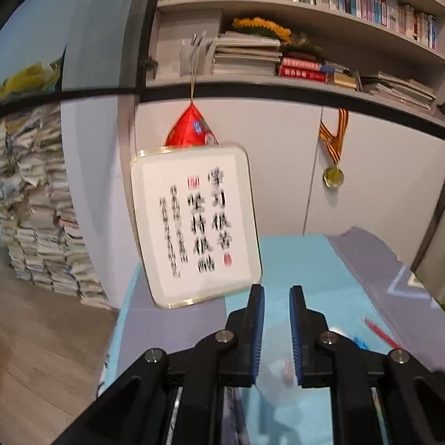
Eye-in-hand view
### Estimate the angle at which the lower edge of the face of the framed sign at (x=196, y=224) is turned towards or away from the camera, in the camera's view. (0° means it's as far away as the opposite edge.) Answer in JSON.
{"direction": "away", "degrees": 2}

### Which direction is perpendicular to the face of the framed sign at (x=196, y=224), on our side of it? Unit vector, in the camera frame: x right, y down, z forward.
x=0.24, y=0.04, z=-0.97

